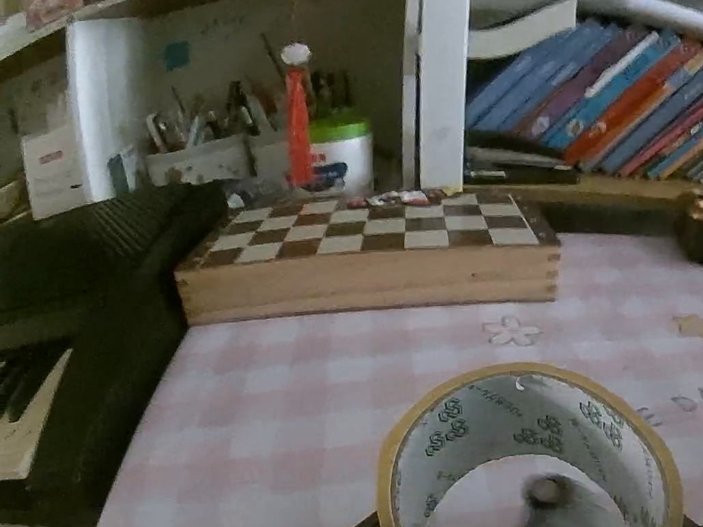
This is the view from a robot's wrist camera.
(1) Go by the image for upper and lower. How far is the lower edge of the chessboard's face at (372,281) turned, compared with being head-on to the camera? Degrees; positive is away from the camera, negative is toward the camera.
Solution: 20
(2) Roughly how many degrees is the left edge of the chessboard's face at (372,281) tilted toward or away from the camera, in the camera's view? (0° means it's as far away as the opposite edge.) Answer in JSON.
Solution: {"direction": "away", "degrees": 4}
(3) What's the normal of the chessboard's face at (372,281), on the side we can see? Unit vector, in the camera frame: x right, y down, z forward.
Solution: x=-0.10, y=0.31, z=-0.95
